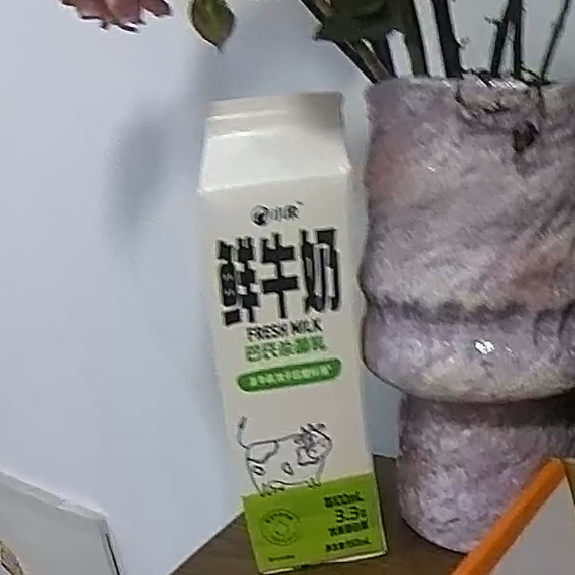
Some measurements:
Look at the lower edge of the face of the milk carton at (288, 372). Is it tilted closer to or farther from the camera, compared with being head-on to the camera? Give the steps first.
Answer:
Normal (right, down, forward): [-0.01, 0.21, -0.98]
Result: farther
